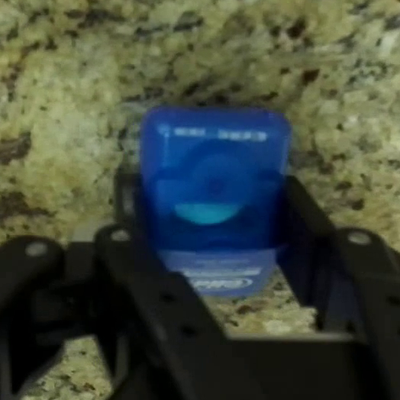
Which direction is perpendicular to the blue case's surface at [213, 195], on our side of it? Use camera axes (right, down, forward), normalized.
(0.24, 0.30, -0.92)
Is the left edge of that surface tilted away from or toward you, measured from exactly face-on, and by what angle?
16 degrees toward me.
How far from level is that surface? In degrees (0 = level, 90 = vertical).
19 degrees.
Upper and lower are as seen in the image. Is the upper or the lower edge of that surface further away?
The lower edge.
